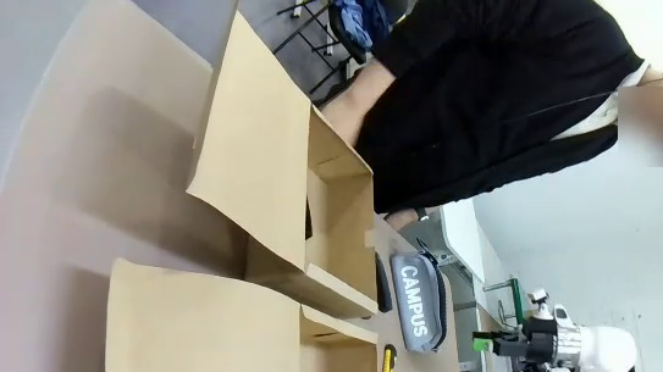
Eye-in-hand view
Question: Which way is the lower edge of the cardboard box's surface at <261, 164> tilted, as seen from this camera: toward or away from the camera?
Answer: toward the camera

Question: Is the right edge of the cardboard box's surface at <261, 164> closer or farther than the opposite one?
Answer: farther

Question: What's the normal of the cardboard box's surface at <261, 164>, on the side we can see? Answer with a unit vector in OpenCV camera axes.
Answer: (0.91, -0.22, -0.34)

